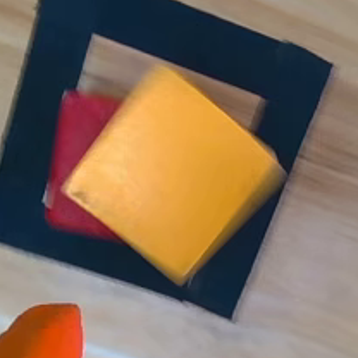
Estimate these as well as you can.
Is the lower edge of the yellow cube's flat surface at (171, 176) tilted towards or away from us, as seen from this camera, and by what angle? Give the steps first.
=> Normal (right, down, forward): [-0.05, 0.12, -0.99]
Result: Away from us by 7°
